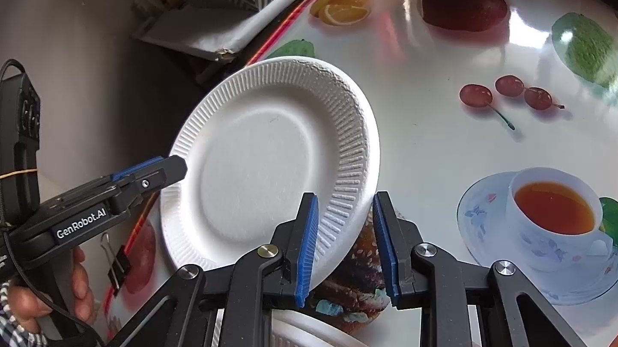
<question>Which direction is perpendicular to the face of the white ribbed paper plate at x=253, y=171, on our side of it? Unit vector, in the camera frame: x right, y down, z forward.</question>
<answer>[-0.43, -0.31, -0.85]</answer>
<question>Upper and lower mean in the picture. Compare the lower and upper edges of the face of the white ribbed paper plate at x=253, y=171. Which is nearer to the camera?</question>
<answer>The lower edge.</answer>
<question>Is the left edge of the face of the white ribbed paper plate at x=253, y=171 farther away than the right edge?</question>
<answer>Yep.</answer>
